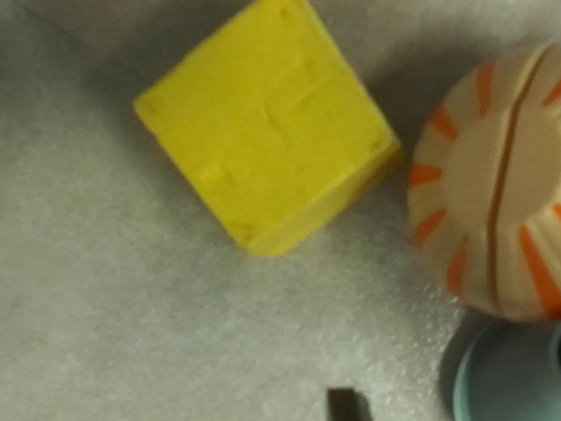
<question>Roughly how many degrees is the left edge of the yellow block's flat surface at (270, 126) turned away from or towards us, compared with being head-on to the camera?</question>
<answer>away by 3°</answer>
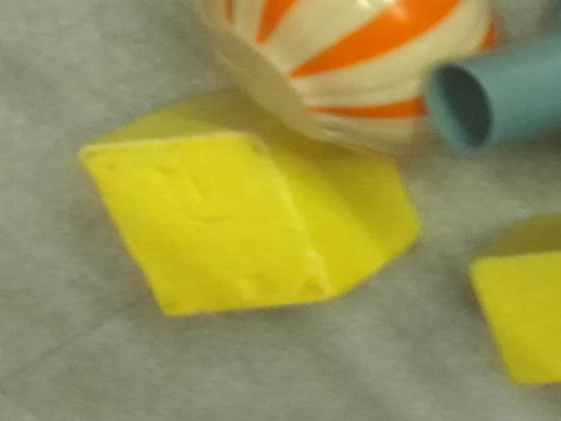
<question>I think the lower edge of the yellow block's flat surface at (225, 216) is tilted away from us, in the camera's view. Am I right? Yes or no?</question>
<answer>yes</answer>
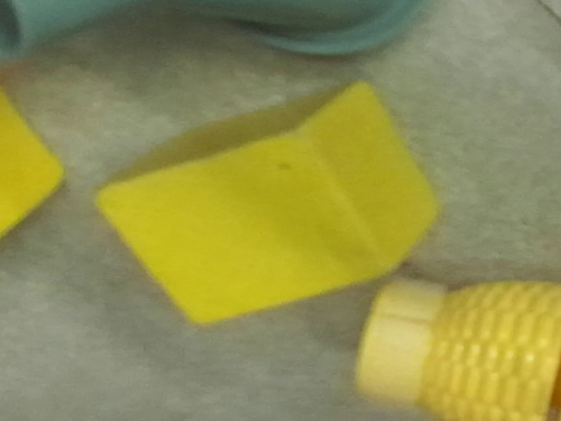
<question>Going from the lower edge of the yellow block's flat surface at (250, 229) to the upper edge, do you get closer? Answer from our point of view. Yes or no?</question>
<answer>yes</answer>
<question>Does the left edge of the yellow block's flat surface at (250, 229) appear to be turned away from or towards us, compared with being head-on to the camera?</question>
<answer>away</answer>
